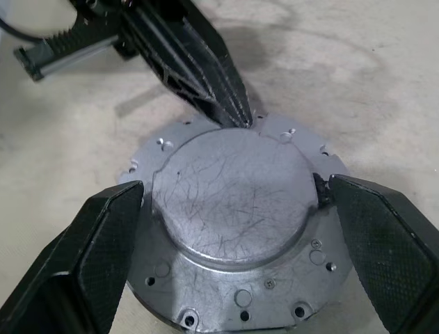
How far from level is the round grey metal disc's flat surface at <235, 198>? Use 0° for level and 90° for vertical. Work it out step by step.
Normal (right, down, forward): [-0.03, -0.53, -0.85]
Up: [-0.05, -0.55, -0.83]
Result: 2°.
